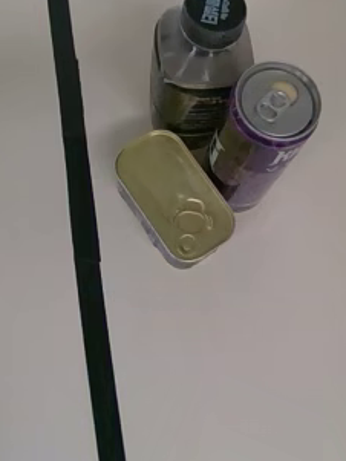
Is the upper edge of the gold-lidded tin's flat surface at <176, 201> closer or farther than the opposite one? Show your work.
Normal (right, down, forward): (0.04, -0.20, -0.98)
Result: Farther
